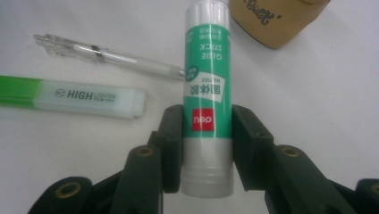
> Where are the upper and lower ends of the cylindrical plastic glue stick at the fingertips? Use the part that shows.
(207, 0) and (207, 197)
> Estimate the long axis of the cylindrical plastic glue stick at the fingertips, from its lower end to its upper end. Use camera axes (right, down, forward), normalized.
x=0.01, y=-0.98, z=0.17
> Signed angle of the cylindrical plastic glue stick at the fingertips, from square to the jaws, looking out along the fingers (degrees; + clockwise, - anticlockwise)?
1
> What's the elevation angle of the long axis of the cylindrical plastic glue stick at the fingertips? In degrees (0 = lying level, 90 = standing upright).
11 degrees
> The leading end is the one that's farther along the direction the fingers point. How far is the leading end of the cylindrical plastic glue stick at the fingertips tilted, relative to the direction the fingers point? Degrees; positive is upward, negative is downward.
62
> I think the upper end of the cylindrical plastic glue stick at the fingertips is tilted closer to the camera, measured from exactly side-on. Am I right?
No
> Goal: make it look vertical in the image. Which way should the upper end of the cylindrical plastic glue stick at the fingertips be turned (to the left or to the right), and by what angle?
0 degrees
